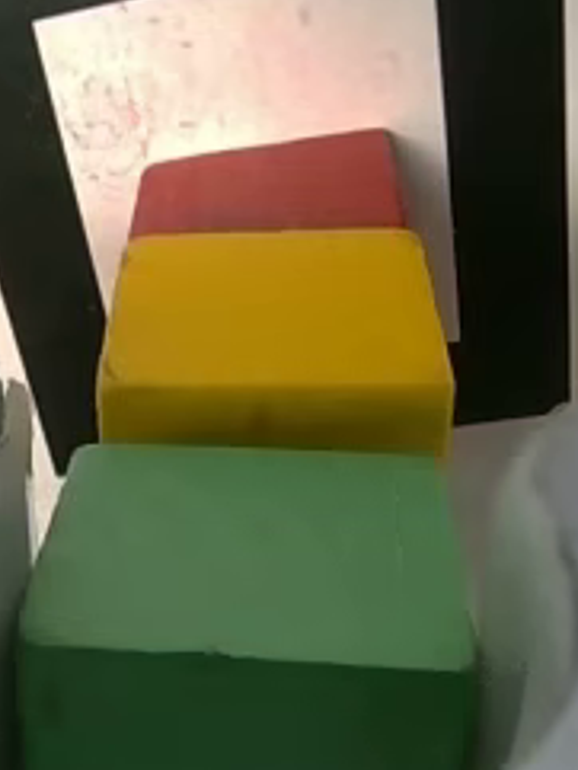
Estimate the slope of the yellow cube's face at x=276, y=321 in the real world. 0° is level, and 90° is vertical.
88 deg

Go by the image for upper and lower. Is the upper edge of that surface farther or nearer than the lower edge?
farther

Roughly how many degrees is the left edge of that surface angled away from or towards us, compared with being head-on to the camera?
1 deg towards

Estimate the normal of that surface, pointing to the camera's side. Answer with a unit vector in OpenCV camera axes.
x=0.02, y=-0.83, z=-0.55

